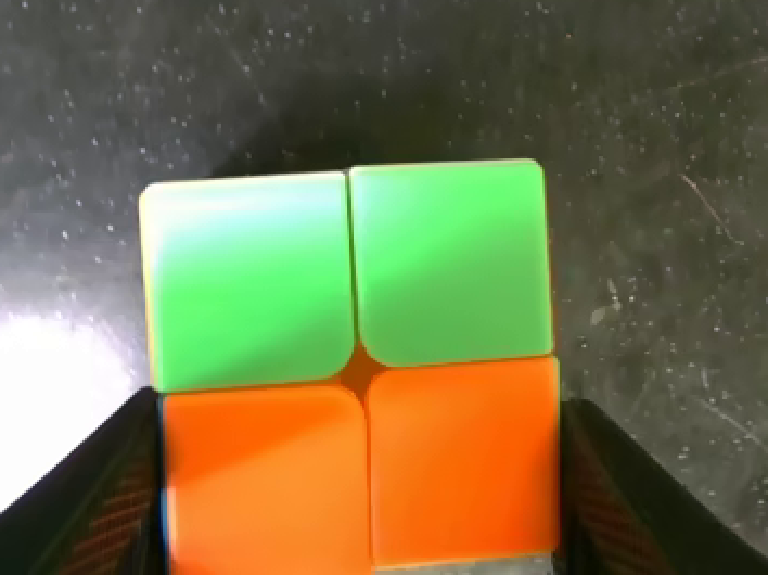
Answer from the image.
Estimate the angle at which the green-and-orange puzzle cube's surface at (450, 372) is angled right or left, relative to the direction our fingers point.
Right by 6 deg
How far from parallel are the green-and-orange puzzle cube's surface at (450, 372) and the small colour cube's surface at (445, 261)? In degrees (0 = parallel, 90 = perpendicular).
2 deg
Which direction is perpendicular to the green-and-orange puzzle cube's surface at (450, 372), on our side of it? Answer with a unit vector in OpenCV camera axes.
(0.11, 0.05, -0.99)
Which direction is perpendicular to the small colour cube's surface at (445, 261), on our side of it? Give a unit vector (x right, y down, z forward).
(0.13, 0.07, -0.99)
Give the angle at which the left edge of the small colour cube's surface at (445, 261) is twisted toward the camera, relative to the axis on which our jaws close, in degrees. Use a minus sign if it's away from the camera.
7
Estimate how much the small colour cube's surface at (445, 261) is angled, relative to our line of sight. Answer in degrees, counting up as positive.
-2
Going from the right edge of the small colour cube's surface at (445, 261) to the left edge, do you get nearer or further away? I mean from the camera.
Nearer
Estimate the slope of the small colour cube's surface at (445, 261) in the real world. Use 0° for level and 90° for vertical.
3 deg
